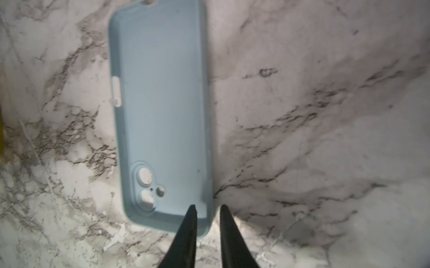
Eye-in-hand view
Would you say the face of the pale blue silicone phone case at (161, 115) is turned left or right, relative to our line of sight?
Left.
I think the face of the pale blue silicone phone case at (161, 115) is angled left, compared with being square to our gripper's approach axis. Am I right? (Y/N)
Y
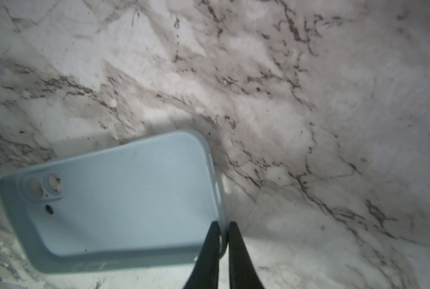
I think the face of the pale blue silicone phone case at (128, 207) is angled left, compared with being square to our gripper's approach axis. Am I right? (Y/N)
Y
